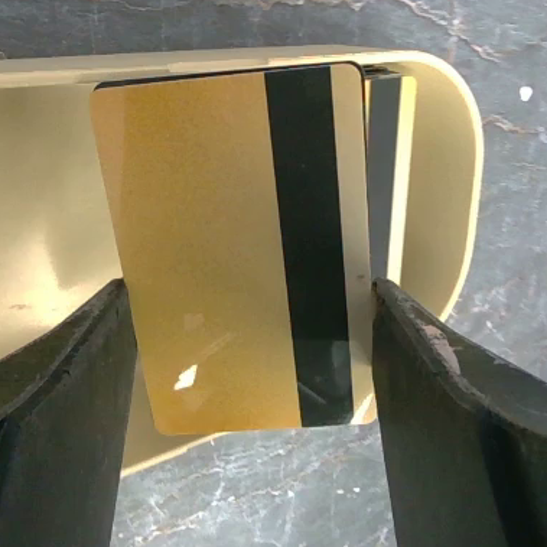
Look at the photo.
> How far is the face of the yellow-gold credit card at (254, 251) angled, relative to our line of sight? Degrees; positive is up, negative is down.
-22
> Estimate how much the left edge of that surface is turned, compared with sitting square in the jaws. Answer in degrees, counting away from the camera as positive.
0
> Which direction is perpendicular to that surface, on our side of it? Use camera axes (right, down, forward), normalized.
[0.03, 0.40, -0.91]
